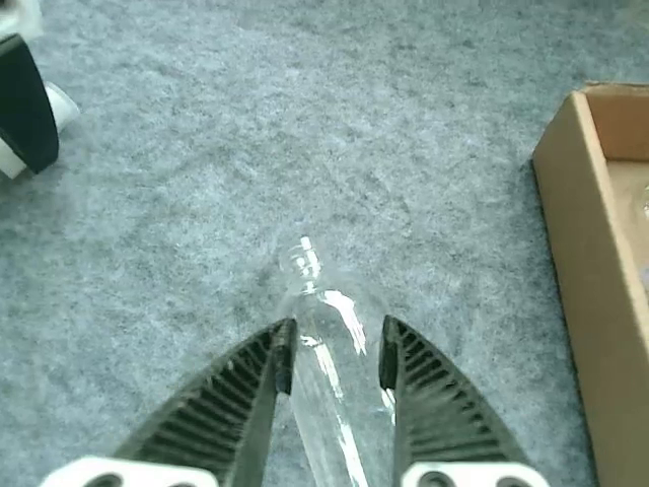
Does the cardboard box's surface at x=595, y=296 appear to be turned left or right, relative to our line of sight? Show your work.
Normal (right, down, forward): (-1.00, -0.02, 0.00)
Result: Left

